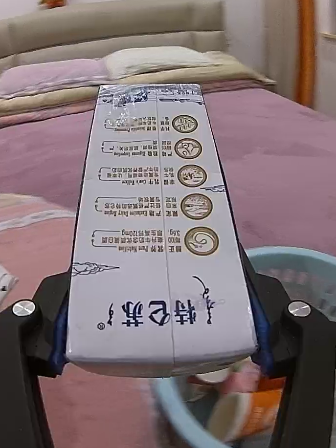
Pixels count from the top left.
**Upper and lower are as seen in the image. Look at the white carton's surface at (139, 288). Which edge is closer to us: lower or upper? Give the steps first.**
Normal (right, down, forward): [0.05, -0.50, -0.87]
Result: the lower edge

